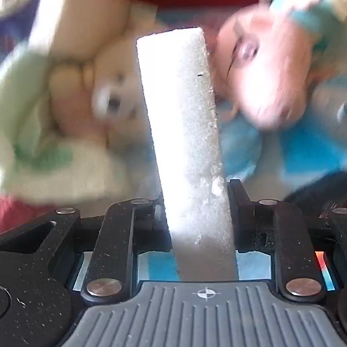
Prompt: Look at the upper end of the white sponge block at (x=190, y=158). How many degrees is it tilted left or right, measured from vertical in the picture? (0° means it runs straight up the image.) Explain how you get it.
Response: Ends: upper (x=174, y=30); lower (x=208, y=284)
Result: 7 degrees left.

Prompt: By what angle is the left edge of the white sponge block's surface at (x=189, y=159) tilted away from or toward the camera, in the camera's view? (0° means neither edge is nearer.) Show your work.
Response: Normal (right, down, forward): (-0.07, 0.18, -0.98)
Result: 1 degree away from the camera.

